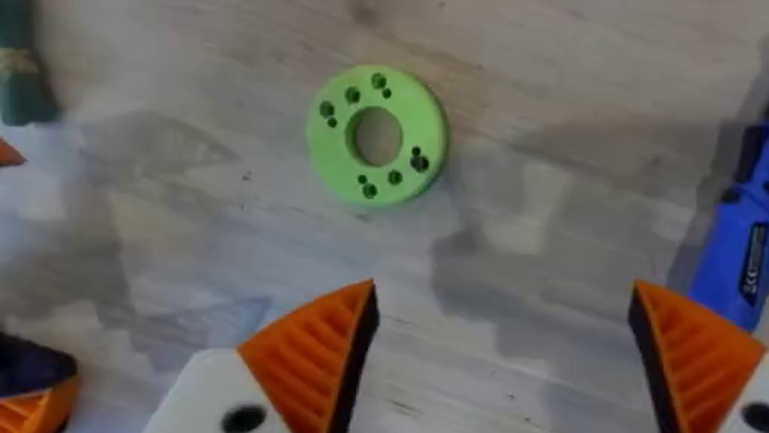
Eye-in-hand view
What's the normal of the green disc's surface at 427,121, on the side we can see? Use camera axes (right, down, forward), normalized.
(-0.21, 0.17, -0.96)
